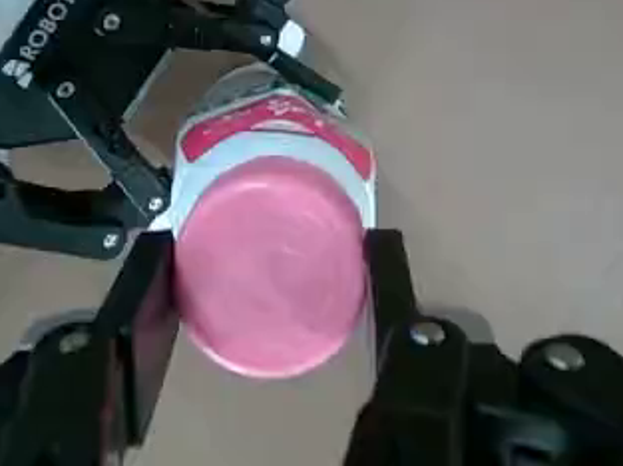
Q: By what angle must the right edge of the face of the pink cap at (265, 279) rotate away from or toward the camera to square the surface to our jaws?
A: 0°
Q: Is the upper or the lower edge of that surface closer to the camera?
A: Upper
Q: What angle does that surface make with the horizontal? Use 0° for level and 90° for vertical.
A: 7°
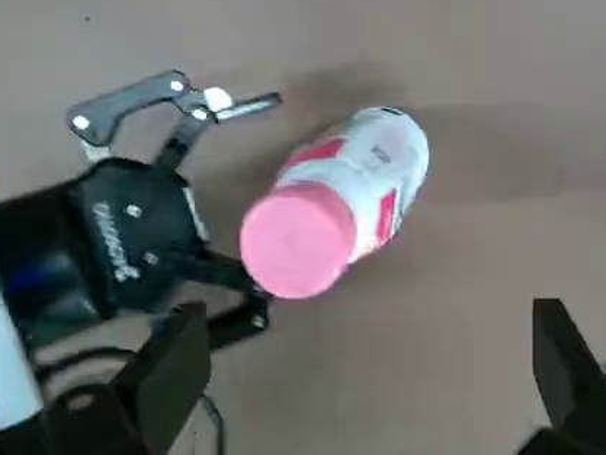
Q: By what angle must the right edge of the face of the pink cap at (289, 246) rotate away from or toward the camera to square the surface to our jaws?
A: Turn it 6° away from the camera
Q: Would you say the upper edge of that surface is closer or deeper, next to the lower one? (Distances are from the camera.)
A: Closer
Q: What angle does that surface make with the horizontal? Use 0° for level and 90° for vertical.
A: 5°
